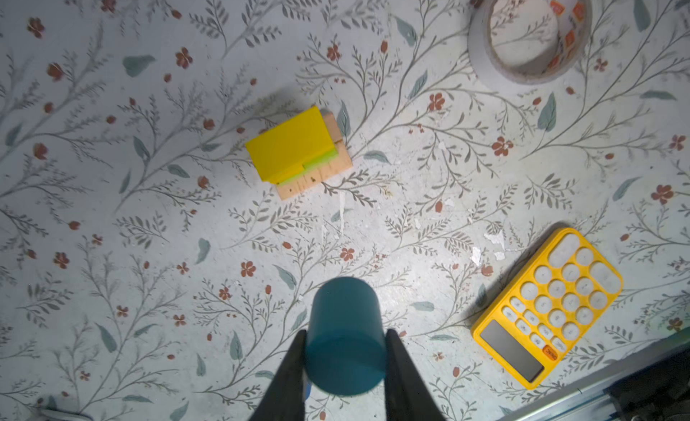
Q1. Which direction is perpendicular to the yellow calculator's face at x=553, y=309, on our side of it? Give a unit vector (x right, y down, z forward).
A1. (0.01, 0.09, -1.00)

